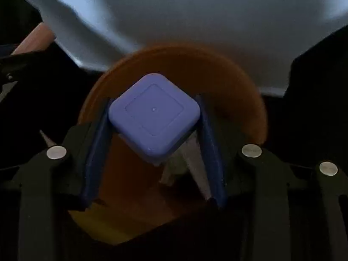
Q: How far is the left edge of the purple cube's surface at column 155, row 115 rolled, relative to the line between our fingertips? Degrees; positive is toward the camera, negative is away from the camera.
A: -2
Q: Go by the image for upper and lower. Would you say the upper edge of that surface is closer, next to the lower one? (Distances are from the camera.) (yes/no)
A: no
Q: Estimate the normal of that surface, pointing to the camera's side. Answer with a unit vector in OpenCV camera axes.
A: x=0.04, y=-0.26, z=-0.96
